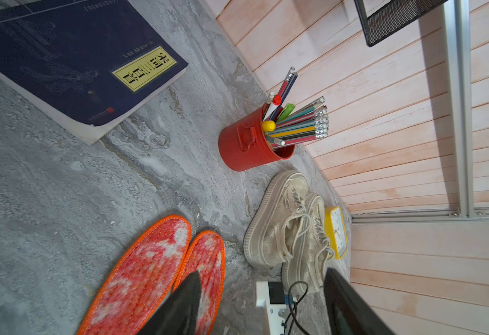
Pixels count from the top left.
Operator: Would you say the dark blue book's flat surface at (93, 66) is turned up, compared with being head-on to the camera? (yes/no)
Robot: yes
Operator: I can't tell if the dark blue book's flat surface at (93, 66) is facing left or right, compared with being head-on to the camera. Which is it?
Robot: right
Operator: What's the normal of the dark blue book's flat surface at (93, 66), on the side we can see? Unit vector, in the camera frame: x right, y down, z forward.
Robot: x=0.62, y=-0.28, z=-0.73
